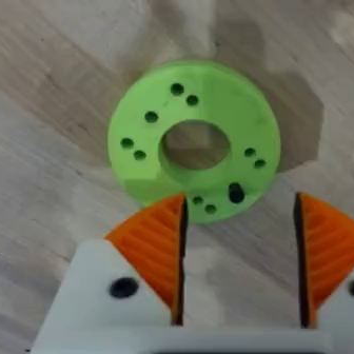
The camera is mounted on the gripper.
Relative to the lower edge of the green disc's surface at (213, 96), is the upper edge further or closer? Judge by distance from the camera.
Closer
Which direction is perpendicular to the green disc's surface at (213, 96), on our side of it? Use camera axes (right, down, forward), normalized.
(-0.08, 0.47, -0.88)
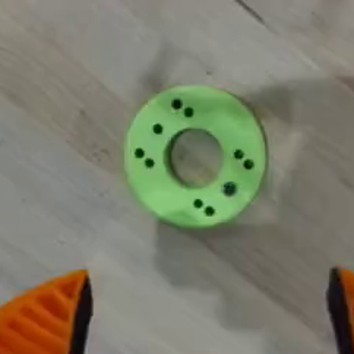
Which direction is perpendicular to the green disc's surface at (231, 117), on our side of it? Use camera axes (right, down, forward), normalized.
(-0.14, 0.11, -0.98)
